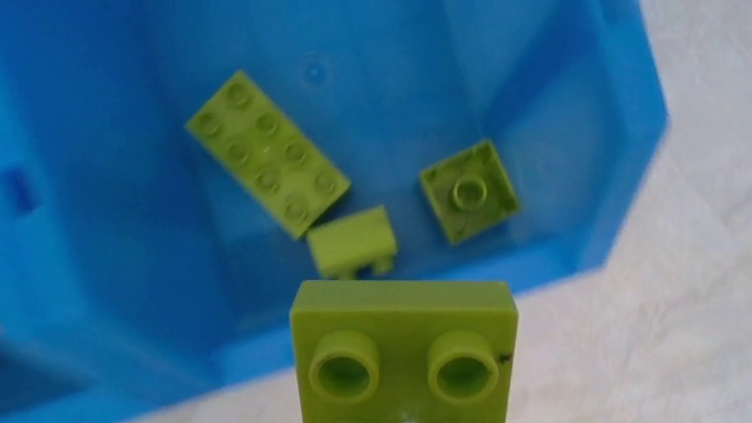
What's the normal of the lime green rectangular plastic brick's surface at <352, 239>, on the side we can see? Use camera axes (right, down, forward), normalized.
[-0.03, -0.18, -0.98]
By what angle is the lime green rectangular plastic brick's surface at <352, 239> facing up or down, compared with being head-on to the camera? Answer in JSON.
{"direction": "up", "degrees": 7}
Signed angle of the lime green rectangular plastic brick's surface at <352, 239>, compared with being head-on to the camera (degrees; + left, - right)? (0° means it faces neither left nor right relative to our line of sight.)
4
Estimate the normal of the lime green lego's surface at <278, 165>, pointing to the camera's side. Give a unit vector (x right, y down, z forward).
[-0.04, -0.08, -1.00]
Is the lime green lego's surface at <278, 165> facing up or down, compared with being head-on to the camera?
Up
